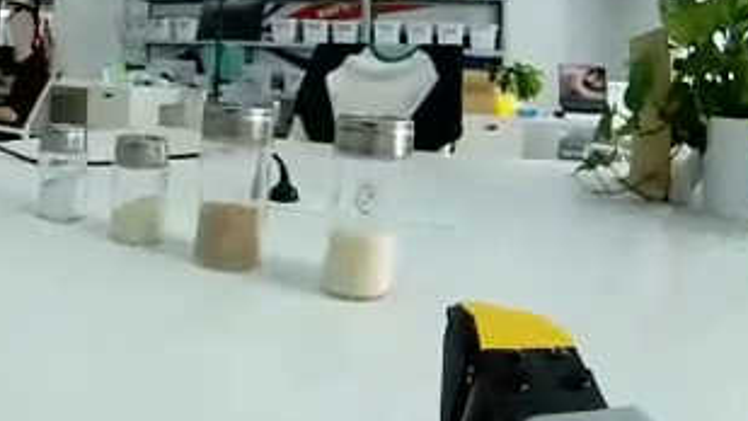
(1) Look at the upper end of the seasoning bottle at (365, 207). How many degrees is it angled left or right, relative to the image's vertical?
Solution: 5° right
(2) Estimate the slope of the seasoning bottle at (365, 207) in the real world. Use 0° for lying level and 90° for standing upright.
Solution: 88°
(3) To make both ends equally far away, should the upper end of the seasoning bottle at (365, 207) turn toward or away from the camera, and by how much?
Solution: turn it 15° away from the camera
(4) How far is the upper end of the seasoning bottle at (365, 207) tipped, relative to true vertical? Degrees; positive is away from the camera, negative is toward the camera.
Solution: -1
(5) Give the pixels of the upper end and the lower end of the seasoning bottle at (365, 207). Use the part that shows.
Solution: (371, 115) and (355, 299)
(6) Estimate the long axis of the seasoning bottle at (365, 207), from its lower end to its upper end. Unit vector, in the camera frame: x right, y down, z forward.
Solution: (0.07, -0.96, -0.26)
